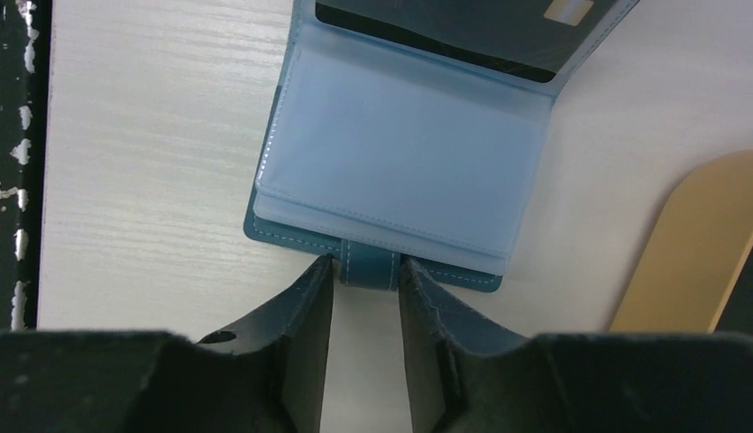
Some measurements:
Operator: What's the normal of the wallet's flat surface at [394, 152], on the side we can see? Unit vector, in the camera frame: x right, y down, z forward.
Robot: x=0.12, y=0.01, z=-0.99
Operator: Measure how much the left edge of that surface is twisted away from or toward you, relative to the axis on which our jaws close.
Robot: 6 deg toward me.
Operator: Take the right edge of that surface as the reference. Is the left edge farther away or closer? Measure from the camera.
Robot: Closer.
